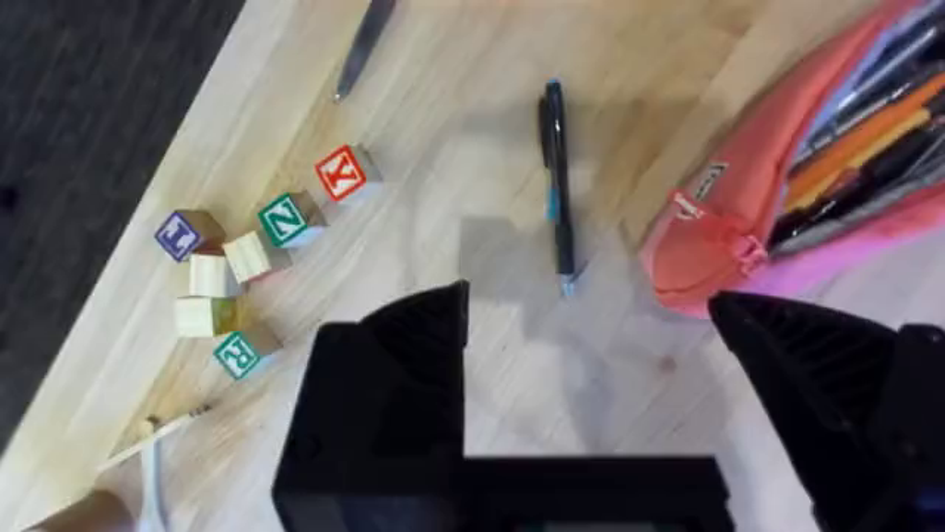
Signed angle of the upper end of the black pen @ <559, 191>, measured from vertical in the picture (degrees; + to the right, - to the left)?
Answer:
-6
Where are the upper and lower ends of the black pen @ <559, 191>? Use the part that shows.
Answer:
<548, 80> and <569, 296>
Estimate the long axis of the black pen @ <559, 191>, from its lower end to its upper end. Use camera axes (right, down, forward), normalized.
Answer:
x=-0.10, y=-0.99, z=-0.03
